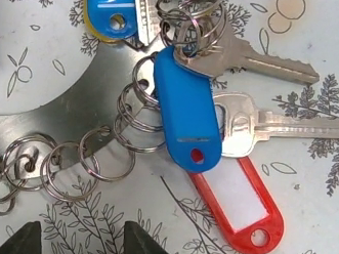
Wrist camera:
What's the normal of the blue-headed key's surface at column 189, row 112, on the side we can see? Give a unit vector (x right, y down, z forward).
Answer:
x=0.24, y=-0.30, z=-0.92
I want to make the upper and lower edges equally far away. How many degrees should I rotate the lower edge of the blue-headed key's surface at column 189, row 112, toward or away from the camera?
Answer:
Turn it 20 degrees away from the camera.
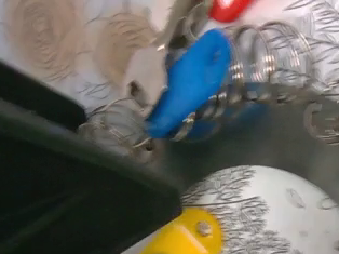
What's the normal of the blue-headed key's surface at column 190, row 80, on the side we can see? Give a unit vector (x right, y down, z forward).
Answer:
x=-0.84, y=-0.29, z=-0.46
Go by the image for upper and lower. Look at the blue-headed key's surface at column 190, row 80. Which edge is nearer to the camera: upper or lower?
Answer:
Lower.
